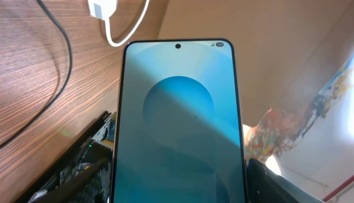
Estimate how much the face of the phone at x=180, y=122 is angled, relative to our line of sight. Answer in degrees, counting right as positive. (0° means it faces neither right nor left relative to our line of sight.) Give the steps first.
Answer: Normal (right, down, forward): (-0.04, -0.25, -0.97)
Result: -1
